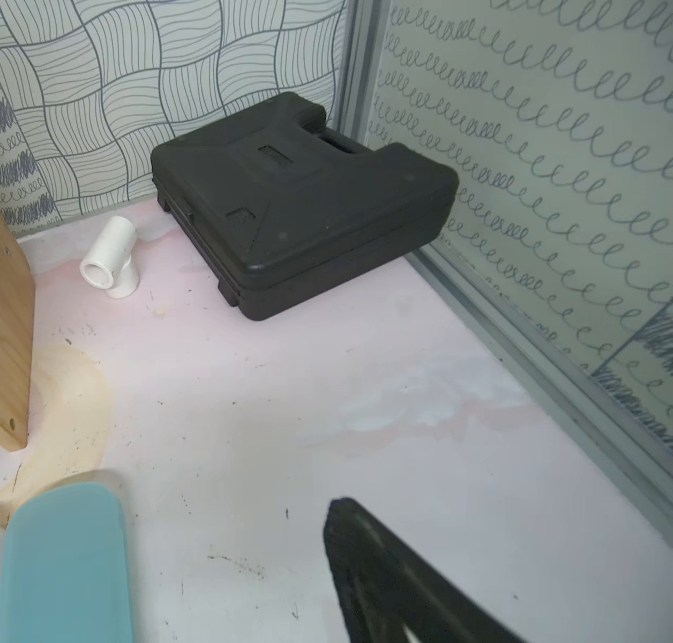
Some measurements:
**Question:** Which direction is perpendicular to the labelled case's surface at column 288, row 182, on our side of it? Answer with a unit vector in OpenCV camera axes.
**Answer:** [0.14, -0.63, -0.76]

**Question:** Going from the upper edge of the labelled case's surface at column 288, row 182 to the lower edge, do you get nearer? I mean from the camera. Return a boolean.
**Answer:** True

